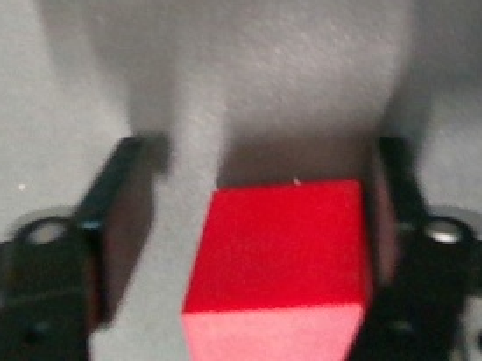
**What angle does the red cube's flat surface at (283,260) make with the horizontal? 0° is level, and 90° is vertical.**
89 degrees

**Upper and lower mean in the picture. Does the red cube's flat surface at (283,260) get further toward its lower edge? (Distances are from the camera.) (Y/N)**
N

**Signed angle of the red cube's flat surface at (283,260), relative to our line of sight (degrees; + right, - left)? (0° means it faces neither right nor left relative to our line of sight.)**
-7

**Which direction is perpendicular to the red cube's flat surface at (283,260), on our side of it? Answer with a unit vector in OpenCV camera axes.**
x=-0.12, y=-0.80, z=-0.59

